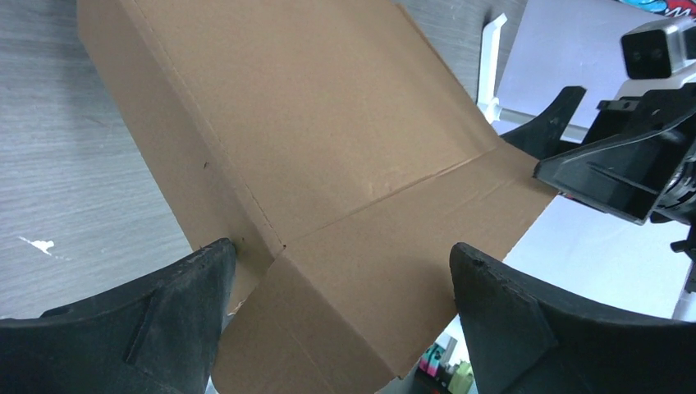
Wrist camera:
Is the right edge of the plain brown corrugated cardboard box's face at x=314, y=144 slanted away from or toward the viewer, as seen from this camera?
away
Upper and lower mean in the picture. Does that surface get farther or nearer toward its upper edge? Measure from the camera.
farther
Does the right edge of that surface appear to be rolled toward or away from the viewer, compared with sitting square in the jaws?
away
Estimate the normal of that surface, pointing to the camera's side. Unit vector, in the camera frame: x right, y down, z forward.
(0.51, -0.51, -0.70)
